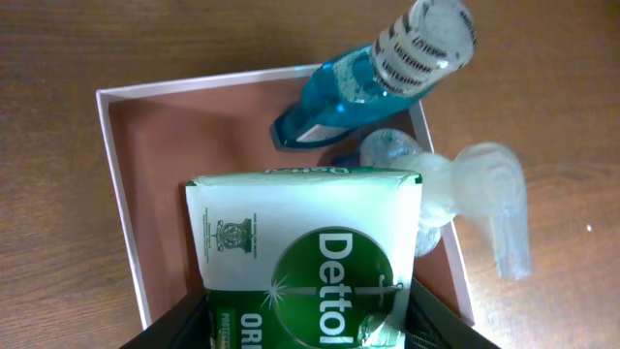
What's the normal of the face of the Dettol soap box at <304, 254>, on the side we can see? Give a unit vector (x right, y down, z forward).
[0.03, -0.01, -1.00]
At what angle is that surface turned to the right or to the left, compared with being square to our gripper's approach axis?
2 deg right.
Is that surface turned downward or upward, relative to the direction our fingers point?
Up.
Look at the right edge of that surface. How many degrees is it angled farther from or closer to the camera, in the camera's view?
1 deg farther.
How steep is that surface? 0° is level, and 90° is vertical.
17 deg.
